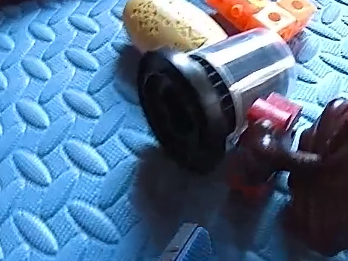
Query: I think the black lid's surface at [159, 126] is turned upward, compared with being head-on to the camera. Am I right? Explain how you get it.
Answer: Normal (right, down, forward): x=-0.74, y=0.48, z=-0.48
Result: nope
